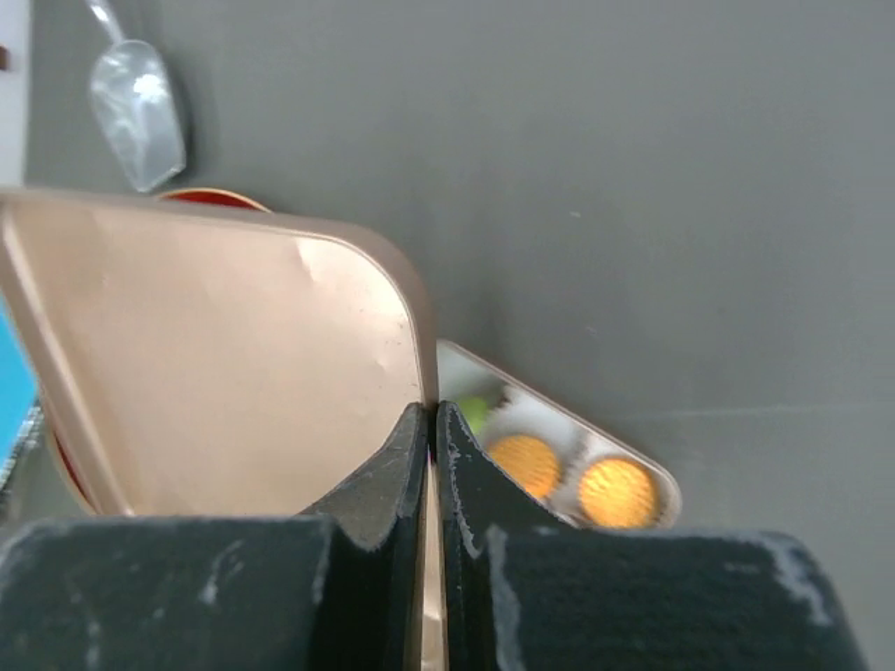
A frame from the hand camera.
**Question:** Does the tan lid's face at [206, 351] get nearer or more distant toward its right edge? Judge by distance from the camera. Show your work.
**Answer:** Normal (right, down, forward): [-0.40, 0.39, -0.83]
Result: Nearer.

